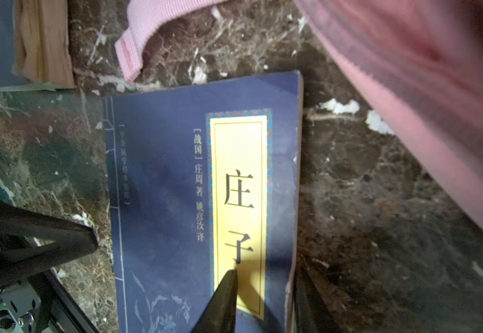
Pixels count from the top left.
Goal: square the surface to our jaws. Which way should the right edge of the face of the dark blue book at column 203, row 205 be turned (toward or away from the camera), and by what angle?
turn it away from the camera by 23 deg
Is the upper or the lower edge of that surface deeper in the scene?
the lower edge
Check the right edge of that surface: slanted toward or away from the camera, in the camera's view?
toward the camera
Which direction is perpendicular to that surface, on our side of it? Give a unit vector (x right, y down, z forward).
(-0.49, 0.08, -0.87)
